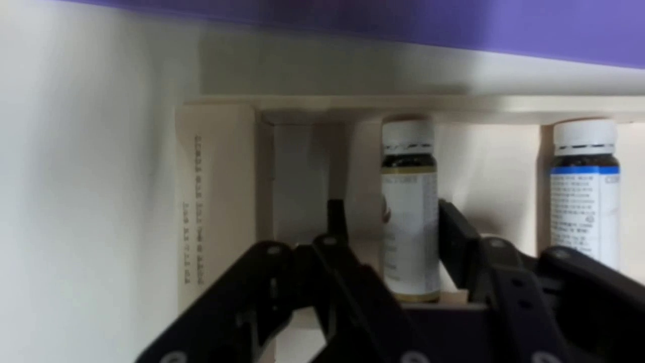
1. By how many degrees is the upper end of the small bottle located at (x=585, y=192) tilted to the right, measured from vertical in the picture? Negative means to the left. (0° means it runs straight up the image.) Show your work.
Ends: upper (x=584, y=119); lower (x=585, y=266)
Result: 0
